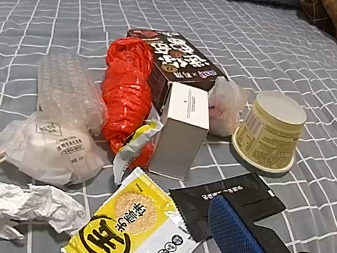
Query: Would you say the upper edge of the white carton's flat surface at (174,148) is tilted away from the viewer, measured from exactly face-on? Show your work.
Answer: Normal (right, down, forward): (-0.06, 0.57, -0.82)
Result: No
